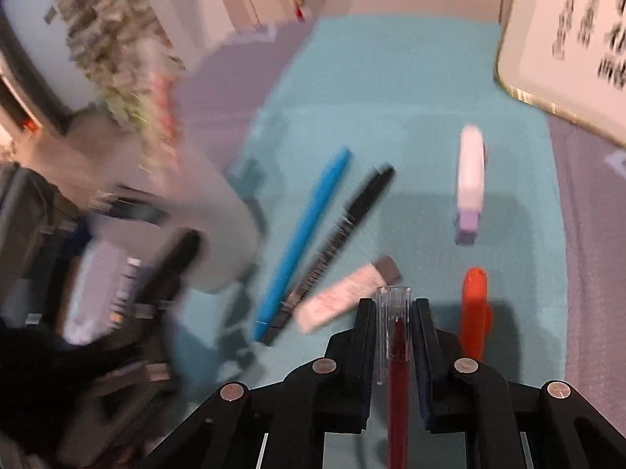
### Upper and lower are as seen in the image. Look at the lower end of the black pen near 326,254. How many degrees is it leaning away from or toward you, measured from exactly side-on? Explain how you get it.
Ends: lower 264,343; upper 391,166
Axis, upper to lower (right, down, forward): [-0.59, 0.79, -0.14]
Result: 7° toward

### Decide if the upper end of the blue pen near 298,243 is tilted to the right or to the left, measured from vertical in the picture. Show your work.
Ends: upper 347,148; lower 255,340
Result: right

